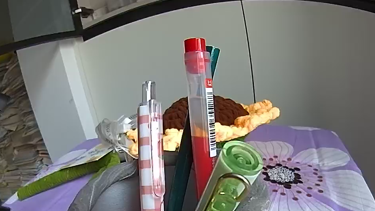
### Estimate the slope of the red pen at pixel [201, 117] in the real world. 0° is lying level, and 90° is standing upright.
77°

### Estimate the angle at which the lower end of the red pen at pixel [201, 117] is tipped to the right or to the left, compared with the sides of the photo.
3° right

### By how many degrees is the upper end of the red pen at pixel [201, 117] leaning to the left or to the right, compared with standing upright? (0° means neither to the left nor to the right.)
6° right

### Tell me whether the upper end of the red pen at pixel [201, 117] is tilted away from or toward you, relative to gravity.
away

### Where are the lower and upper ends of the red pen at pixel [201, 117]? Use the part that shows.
[204, 199] and [196, 37]

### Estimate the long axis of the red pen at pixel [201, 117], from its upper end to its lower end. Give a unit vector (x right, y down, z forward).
x=0.06, y=1.00, z=-0.02

